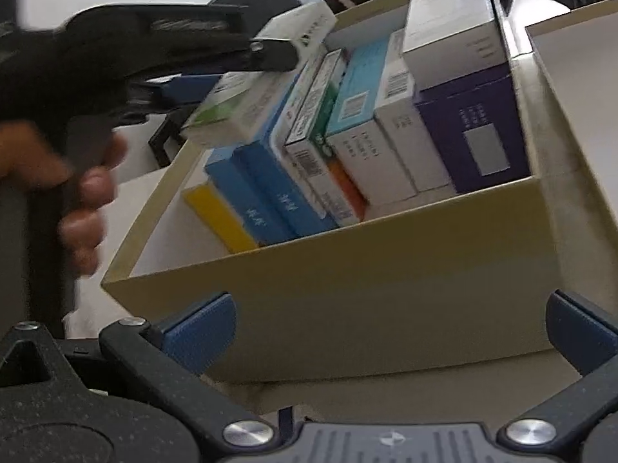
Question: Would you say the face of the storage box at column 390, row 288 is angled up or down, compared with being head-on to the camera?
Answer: down

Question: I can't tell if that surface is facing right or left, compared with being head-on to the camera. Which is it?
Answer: left

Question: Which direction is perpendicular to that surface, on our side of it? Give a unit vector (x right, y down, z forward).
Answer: x=-0.22, y=0.72, z=-0.66

